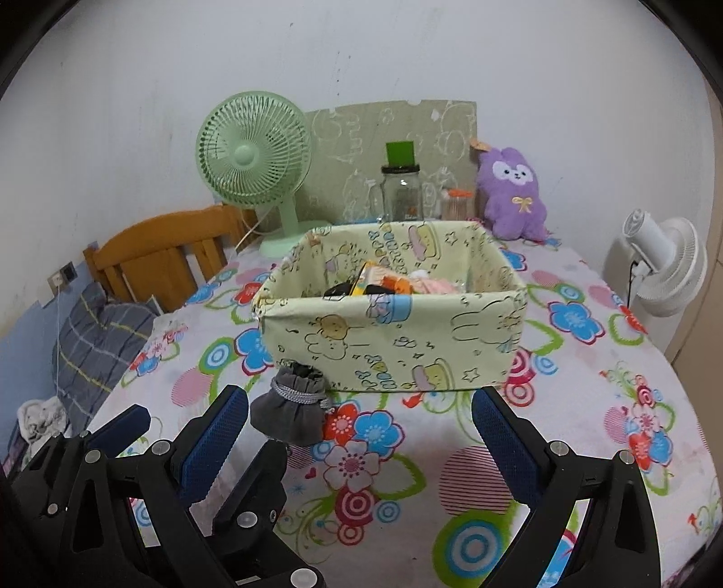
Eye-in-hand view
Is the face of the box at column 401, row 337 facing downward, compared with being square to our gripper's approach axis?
Yes.

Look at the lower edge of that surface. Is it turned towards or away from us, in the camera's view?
Away.

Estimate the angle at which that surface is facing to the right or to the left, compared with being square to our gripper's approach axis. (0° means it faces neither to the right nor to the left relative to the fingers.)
Left by 6 degrees.

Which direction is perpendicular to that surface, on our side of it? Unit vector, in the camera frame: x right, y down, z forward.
x=-0.09, y=0.56, z=-0.83

